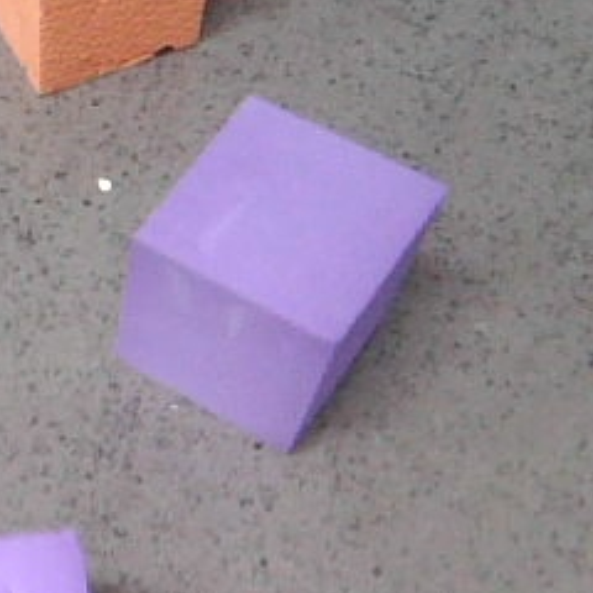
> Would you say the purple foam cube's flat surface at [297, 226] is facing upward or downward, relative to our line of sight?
Upward.
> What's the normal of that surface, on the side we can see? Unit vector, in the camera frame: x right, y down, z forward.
x=0.21, y=-0.56, z=-0.80
